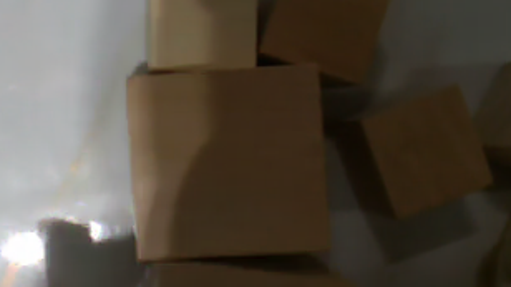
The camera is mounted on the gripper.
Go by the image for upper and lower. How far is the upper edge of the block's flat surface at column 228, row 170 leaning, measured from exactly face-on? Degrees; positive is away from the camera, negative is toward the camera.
6
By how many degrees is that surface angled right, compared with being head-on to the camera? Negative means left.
7
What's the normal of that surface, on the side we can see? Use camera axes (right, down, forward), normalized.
(0.15, -0.13, -0.98)
